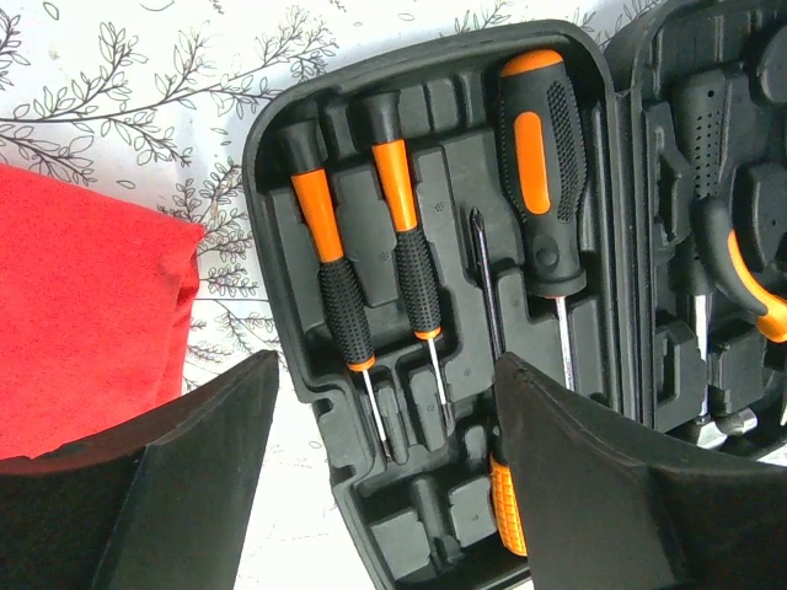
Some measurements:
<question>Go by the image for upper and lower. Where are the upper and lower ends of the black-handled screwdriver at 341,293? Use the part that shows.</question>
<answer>292,123 and 388,457</answer>
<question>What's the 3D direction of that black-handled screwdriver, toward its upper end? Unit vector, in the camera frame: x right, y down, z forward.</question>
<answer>x=-0.22, y=-0.91, z=-0.35</answer>
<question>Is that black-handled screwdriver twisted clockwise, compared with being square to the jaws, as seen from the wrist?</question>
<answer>Nope.</answer>
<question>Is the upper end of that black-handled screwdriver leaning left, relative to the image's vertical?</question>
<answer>Yep.</answer>
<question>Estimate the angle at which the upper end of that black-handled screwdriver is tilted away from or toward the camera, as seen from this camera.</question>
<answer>21° toward.</answer>
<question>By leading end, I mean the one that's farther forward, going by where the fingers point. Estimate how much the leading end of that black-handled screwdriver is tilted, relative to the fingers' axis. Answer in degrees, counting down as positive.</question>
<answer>-61</answer>
